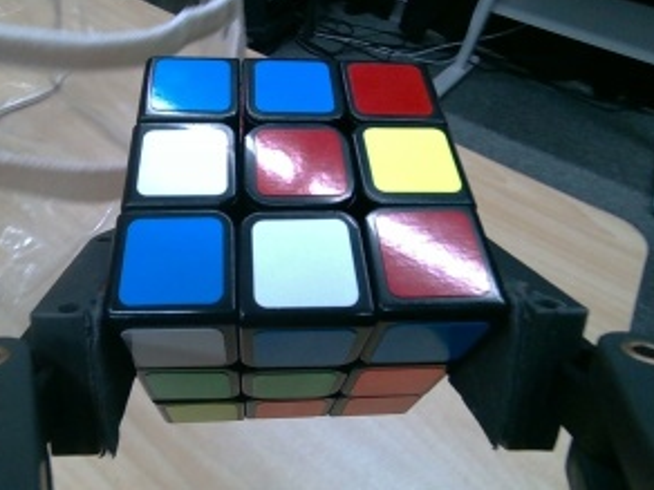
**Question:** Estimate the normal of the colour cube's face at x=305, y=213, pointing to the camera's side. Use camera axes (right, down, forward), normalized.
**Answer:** [0.16, -0.49, -0.86]

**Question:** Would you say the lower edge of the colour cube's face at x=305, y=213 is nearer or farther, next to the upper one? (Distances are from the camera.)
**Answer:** Nearer.

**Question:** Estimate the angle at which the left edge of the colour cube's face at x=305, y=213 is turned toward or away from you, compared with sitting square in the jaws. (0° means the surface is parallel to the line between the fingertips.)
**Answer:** Toward by 1 deg.

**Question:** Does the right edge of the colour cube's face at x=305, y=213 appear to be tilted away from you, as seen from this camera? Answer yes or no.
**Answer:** Yes.

